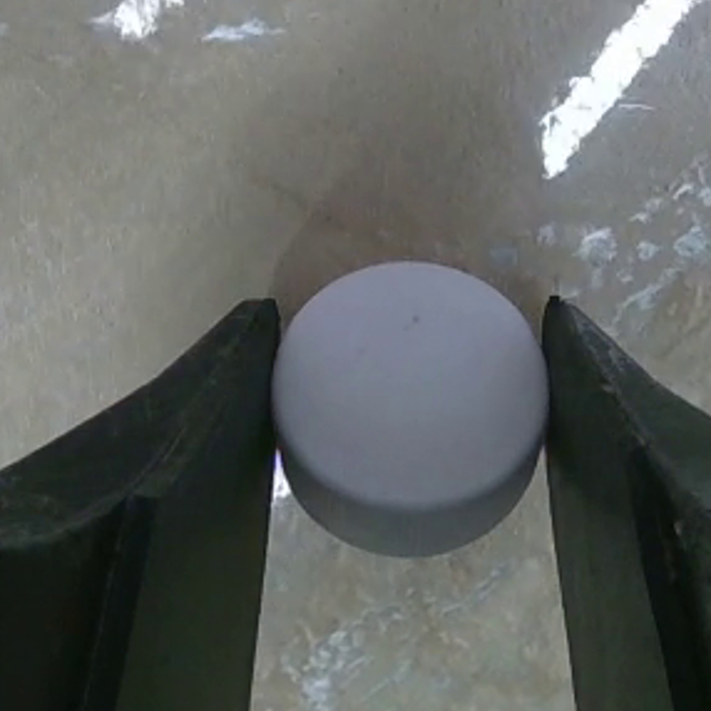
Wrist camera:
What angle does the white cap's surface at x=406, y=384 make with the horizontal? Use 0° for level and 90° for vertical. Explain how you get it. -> Normal (right, down, forward): [-0.03, -0.45, -0.89]
Up: [-0.01, 0.38, -0.92]
Result: 49 deg
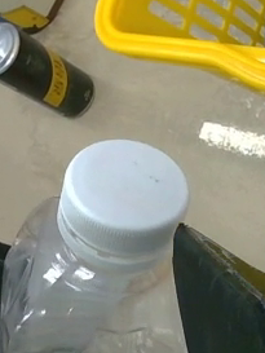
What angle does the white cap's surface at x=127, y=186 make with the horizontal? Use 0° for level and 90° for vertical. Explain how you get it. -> Normal (right, down, forward): [0.21, -0.65, -0.73]
Up: [-0.50, -0.13, -0.86]
Result: 52 deg
